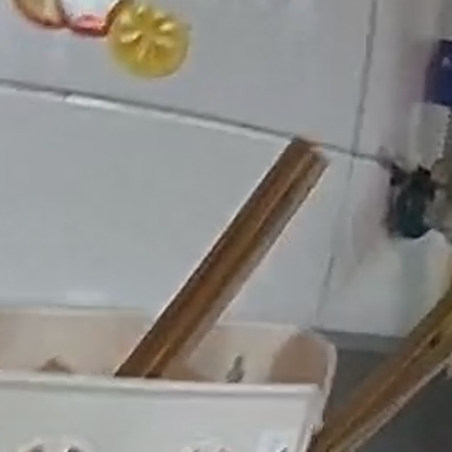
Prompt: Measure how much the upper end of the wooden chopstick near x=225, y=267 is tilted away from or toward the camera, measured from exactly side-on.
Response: 8 degrees toward the camera

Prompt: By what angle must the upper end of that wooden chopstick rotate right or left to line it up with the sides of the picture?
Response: Turn it 37 degrees left

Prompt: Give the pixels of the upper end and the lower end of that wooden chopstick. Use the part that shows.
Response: x=314, y=146 and x=131, y=388

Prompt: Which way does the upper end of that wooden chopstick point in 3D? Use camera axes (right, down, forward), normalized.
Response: (0.61, -0.79, -0.10)

